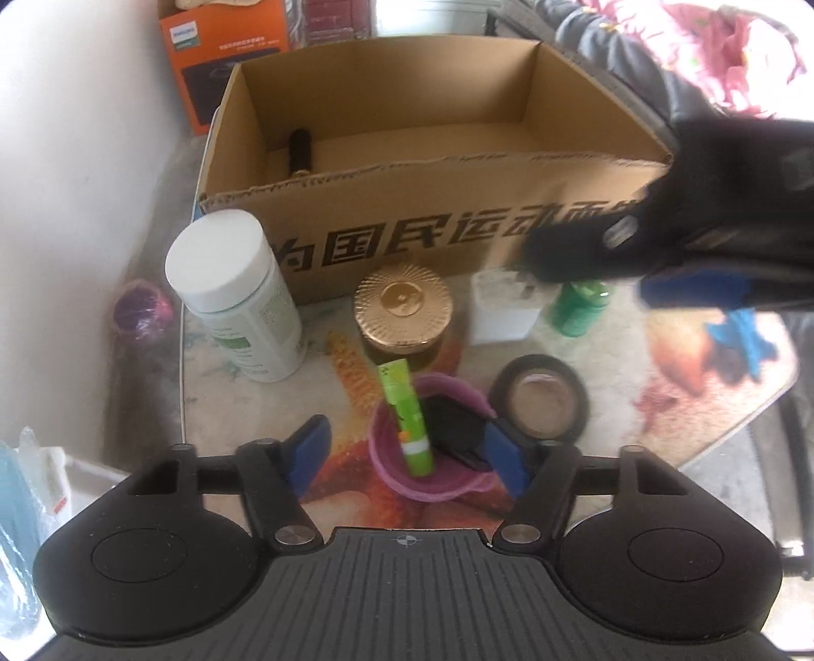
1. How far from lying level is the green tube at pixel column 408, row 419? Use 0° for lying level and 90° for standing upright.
32 deg
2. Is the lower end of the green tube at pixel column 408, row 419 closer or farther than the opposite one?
Farther
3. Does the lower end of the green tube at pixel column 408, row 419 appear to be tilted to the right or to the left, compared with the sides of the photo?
Right
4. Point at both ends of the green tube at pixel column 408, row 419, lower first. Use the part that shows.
column 425, row 476 and column 392, row 361
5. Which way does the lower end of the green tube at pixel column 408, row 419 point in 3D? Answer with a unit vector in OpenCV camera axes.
x=0.26, y=0.96, z=0.10
